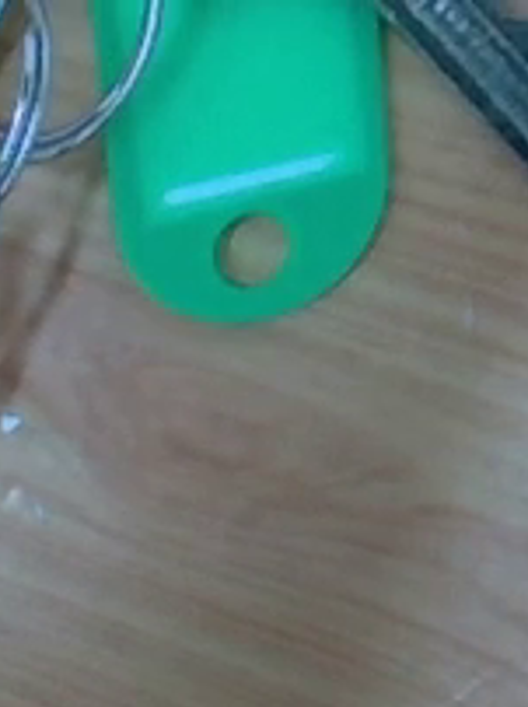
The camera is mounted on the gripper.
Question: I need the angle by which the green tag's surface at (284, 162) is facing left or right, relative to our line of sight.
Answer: left by 1 degree

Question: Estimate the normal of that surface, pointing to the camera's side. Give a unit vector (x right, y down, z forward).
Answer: x=-0.02, y=0.03, z=-1.00

